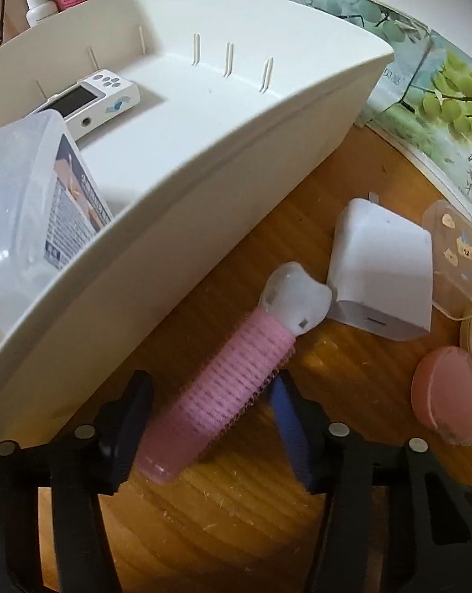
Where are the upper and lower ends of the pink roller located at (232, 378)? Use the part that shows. (314, 276) and (142, 473)
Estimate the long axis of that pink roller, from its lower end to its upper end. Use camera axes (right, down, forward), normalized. (0.64, -0.74, 0.21)
